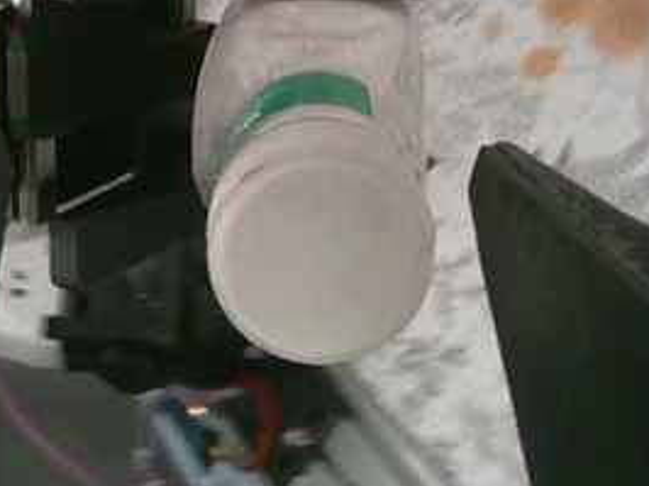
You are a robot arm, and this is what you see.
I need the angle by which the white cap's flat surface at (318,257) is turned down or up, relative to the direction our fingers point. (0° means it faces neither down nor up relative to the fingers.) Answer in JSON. {"direction": "up", "degrees": 40}
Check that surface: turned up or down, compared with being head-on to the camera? Down
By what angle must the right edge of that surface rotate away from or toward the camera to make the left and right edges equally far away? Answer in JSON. {"turn": "none", "degrees": 0}
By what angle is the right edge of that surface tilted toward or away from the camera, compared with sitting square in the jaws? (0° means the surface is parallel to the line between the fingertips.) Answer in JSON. {"direction": "toward", "degrees": 4}
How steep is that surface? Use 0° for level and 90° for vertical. 56 deg
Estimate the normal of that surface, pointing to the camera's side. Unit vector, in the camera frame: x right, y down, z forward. (0.01, 0.38, -0.93)
